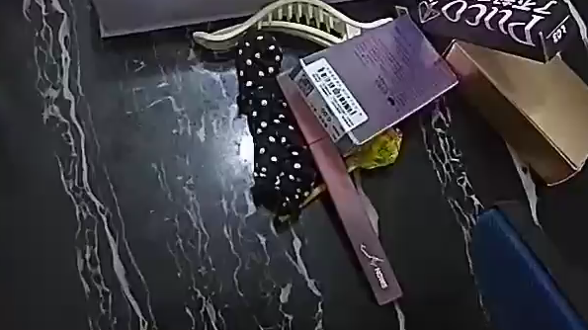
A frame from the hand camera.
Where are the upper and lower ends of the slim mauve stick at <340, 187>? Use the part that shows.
<284, 71> and <396, 303>

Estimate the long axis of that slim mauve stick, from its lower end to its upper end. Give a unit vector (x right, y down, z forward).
x=-0.43, y=-0.90, z=0.05

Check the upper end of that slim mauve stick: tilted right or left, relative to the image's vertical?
Left.

